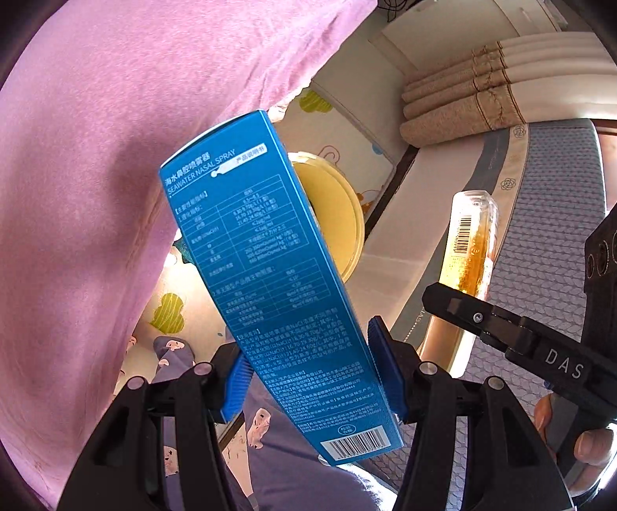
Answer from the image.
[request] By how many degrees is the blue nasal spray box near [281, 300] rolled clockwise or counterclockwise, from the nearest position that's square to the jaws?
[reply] 22° counterclockwise
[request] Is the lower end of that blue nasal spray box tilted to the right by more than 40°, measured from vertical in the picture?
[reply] no
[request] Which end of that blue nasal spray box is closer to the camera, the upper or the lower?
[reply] the upper end
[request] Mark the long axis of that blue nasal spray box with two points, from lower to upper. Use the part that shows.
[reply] [369, 464] and [212, 126]
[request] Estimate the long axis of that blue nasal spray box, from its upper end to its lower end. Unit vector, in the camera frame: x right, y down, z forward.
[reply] (0.37, 0.91, 0.17)
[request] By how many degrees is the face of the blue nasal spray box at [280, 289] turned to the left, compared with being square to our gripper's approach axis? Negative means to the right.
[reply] 1
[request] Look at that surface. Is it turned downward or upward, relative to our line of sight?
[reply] downward
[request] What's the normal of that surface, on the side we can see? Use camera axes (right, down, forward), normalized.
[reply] (-0.04, 0.19, -0.98)
